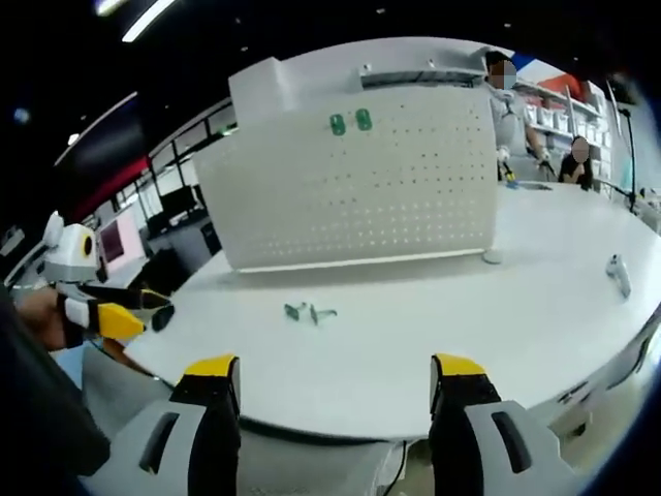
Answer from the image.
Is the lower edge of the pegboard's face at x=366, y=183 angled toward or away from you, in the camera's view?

Away from me.

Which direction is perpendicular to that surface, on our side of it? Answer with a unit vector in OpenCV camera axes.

[-0.21, 0.46, -0.86]

